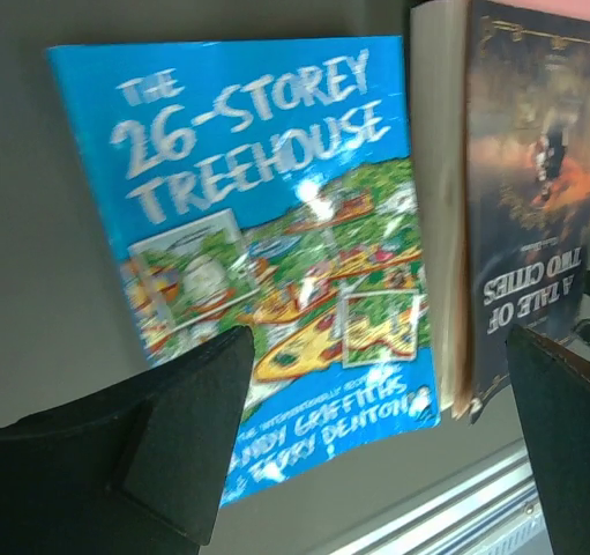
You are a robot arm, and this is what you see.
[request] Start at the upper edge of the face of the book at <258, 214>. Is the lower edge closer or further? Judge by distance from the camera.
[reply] Further.
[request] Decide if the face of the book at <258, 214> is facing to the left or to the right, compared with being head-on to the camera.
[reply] To the right.
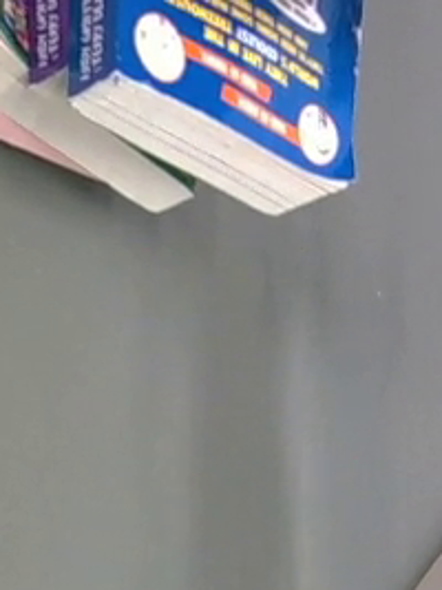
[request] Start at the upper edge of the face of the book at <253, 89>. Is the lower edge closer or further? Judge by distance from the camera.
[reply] Closer.
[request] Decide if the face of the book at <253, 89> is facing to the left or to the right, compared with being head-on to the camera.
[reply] To the right.
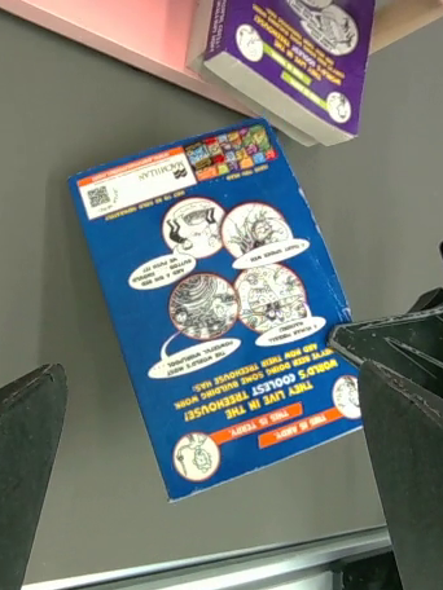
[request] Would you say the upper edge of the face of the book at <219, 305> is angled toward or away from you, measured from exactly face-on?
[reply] Away from me.
